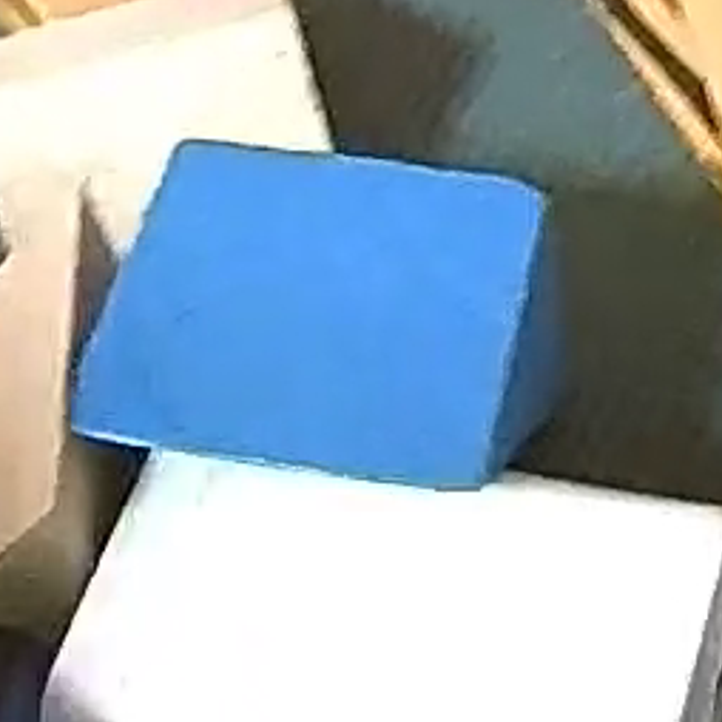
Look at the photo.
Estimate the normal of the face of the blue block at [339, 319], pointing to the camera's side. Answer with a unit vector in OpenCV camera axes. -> x=-0.17, y=-0.46, z=-0.87
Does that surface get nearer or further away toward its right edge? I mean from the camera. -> nearer
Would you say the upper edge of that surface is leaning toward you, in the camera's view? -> nope
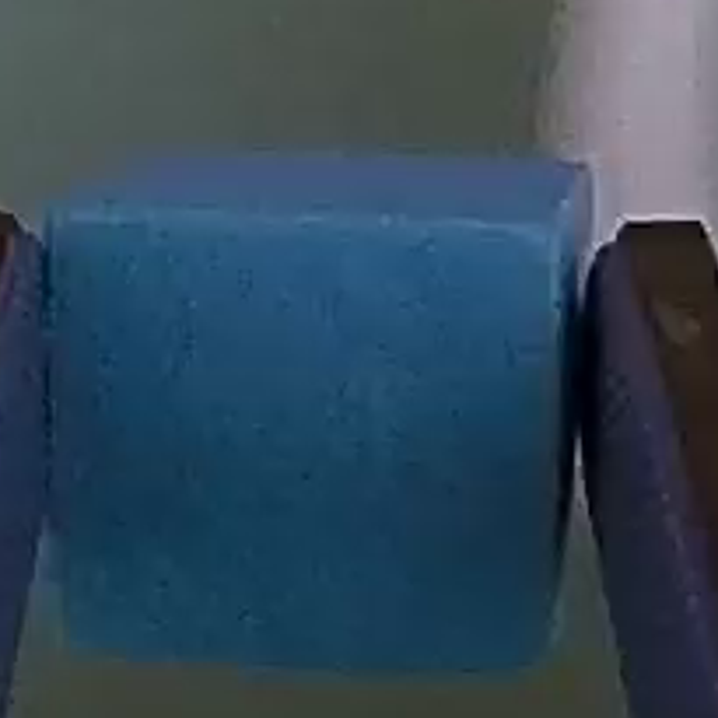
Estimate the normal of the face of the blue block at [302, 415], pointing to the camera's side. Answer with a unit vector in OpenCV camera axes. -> x=-0.13, y=0.42, z=-0.90
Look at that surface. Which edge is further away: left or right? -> left
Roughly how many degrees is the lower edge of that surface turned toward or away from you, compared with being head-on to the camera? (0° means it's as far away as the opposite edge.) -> away by 27 degrees
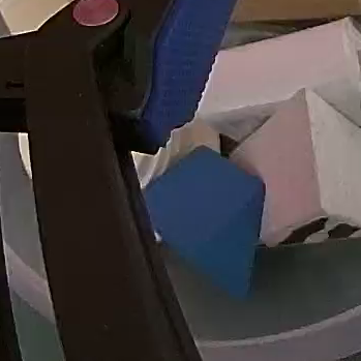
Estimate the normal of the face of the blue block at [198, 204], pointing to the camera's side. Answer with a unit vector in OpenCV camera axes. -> x=-0.45, y=-0.57, z=-0.69
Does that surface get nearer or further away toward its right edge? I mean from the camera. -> nearer
